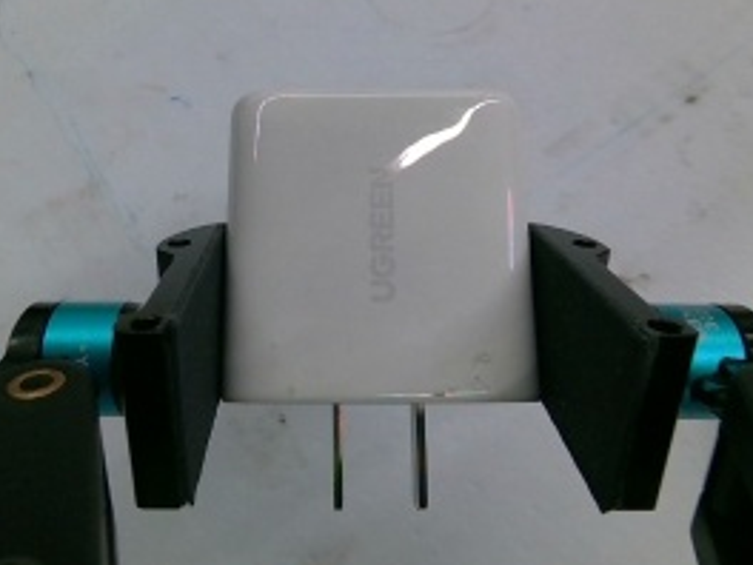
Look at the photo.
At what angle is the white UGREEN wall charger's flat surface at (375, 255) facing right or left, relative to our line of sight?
4 degrees right
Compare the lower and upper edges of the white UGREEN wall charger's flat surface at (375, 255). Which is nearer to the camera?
Lower
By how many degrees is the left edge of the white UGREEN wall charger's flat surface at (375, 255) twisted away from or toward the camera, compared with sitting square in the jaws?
1 degree away
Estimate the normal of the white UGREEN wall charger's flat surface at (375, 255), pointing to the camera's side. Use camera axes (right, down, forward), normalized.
x=0.08, y=-0.15, z=-0.99
